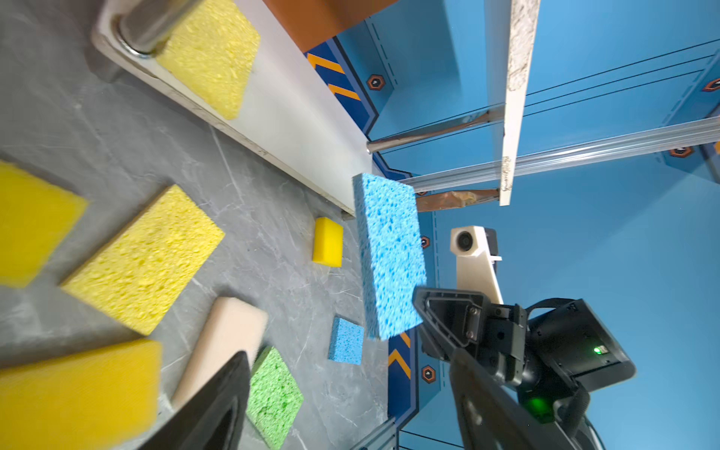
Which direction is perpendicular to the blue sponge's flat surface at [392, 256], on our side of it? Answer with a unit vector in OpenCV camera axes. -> (0.72, -0.17, -0.67)
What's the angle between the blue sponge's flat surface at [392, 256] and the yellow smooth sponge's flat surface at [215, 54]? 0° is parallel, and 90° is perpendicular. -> 17 deg
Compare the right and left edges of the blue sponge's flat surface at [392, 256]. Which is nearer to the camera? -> the left edge
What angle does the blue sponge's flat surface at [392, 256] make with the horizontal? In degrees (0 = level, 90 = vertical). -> 17 deg
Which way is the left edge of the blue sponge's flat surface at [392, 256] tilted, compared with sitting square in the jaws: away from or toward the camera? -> toward the camera
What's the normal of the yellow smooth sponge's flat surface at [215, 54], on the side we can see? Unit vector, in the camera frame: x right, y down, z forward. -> (0.89, -0.09, -0.44)
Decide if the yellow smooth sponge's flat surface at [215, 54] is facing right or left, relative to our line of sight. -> right
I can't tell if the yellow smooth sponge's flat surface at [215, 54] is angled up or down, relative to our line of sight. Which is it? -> up
